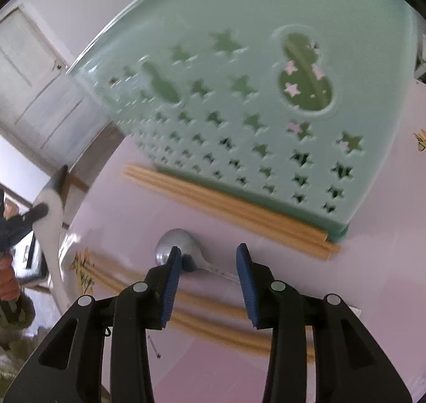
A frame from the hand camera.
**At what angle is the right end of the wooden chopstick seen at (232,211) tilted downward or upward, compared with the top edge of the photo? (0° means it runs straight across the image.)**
23° down.

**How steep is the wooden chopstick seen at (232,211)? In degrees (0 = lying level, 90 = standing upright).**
1°.

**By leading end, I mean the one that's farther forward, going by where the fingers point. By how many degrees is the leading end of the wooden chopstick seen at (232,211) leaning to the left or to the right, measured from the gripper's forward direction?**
53° left.

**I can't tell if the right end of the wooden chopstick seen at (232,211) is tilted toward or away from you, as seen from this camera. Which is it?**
Toward.

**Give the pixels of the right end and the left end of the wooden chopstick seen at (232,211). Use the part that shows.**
(337,255) and (126,168)

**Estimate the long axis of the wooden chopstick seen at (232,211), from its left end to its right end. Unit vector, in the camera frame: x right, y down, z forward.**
x=0.80, y=0.32, z=-0.51

